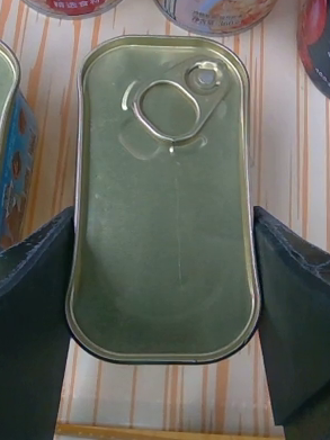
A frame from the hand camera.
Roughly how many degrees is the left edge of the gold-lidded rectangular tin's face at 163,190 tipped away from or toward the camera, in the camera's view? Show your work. Normal (right, down, forward): [0.01, -0.14, -0.99]
Result: 0 degrees
